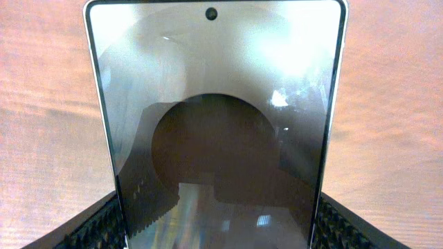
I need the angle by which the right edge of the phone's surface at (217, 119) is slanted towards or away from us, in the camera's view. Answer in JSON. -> {"direction": "towards", "degrees": 3}
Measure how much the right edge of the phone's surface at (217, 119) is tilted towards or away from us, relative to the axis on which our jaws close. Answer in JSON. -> {"direction": "towards", "degrees": 2}
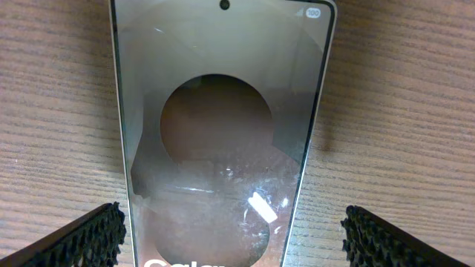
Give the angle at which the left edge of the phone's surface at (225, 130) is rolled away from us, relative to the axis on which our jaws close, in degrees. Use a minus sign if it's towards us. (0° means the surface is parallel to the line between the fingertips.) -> -3
